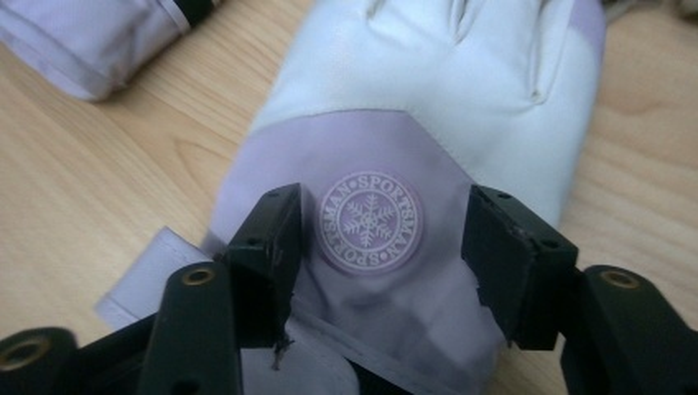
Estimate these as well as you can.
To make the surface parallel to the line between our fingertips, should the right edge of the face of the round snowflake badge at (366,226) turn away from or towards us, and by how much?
Turn it 5° away from us
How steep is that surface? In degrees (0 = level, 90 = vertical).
7°
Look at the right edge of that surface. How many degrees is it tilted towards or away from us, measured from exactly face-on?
2° towards
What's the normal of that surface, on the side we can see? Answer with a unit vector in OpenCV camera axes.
(-0.08, -0.21, -0.97)
